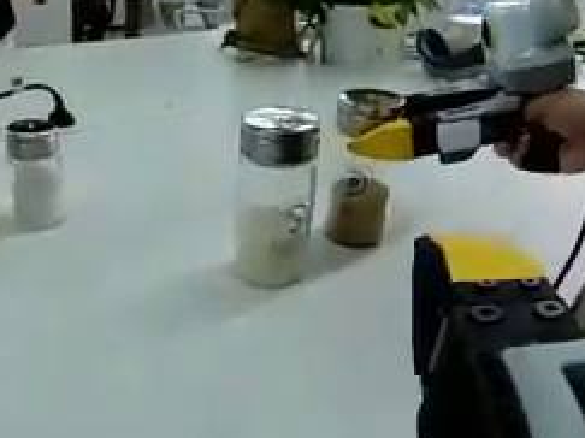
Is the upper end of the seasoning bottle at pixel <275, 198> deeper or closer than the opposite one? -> closer
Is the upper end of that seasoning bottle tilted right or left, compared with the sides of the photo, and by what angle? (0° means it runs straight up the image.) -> right by 6 degrees
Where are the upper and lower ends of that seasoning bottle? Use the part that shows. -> <282, 108> and <264, 287>
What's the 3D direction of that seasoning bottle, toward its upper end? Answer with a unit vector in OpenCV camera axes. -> (0.09, -0.88, -0.47)
